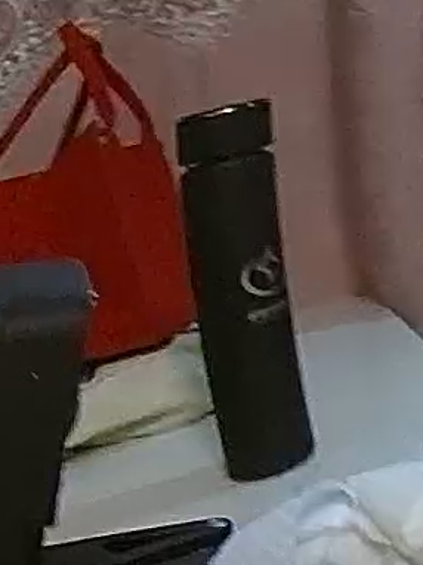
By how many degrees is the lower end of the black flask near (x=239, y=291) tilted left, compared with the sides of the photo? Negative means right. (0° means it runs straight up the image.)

-7

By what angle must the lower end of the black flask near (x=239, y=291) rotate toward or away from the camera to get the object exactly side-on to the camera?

turn it 7 degrees toward the camera

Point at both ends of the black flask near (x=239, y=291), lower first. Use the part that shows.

(x=271, y=475) and (x=226, y=106)

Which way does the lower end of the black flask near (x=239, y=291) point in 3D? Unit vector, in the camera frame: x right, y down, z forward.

(0.19, 0.98, 0.11)

